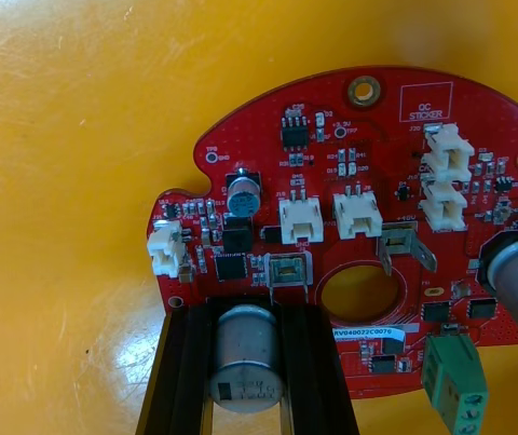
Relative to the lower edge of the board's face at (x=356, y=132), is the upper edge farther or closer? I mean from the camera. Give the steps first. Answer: Normal (right, down, forward): (0.05, 0.49, -0.87)
Result: Closer.
